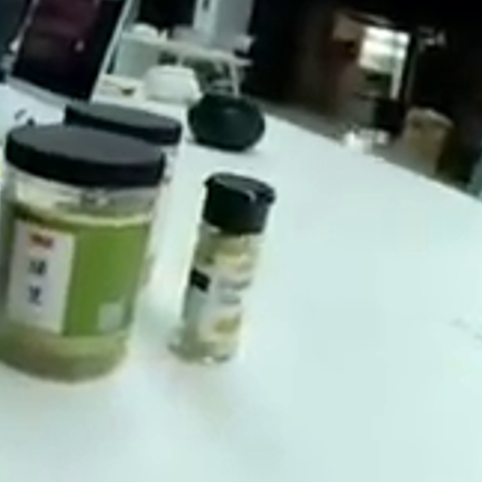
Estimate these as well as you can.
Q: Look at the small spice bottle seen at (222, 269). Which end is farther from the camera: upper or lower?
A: the lower end
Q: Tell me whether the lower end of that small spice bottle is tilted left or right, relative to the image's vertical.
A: left
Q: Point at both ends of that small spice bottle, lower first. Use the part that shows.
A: (202, 362) and (240, 176)
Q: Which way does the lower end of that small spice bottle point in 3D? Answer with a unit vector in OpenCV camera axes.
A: x=-0.19, y=0.94, z=0.27
